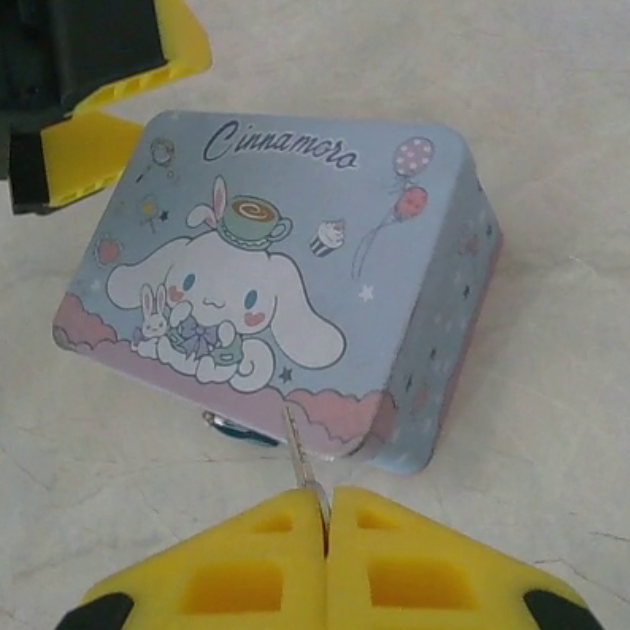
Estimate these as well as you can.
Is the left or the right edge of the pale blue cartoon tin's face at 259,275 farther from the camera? The left edge.
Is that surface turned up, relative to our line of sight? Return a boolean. True
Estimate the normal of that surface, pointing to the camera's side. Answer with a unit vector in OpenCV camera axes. [-0.41, -0.32, -0.85]
